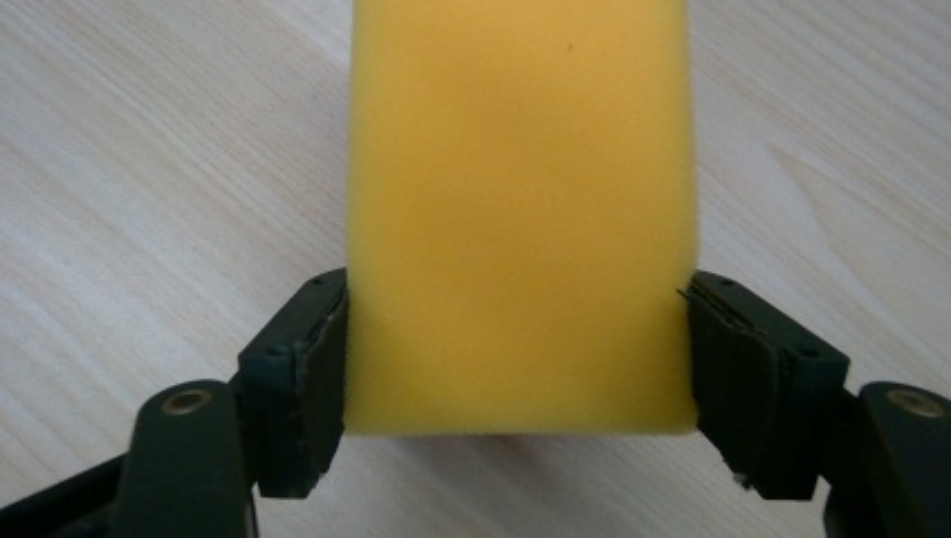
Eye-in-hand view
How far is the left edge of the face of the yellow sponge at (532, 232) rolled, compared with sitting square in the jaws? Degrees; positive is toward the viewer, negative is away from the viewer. -1
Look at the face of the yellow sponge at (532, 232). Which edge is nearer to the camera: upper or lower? lower
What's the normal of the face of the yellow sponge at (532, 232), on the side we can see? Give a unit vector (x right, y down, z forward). (-0.01, -0.07, -1.00)
